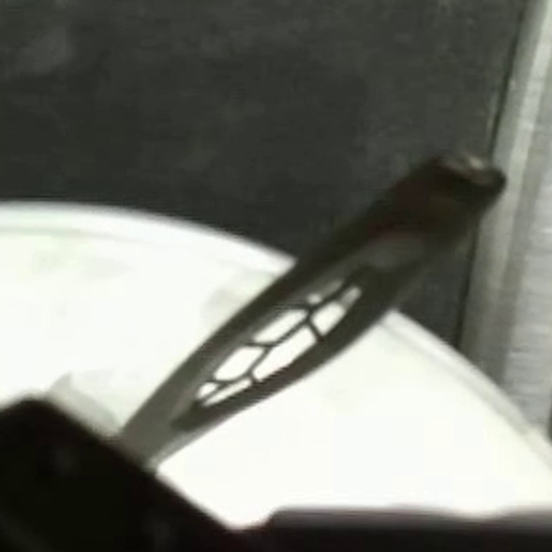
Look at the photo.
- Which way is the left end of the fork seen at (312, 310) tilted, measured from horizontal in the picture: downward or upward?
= down
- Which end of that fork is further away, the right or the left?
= left
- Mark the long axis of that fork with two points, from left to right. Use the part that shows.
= (133, 452) and (493, 166)
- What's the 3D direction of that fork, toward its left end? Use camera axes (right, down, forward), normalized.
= (-0.48, 0.42, 0.77)
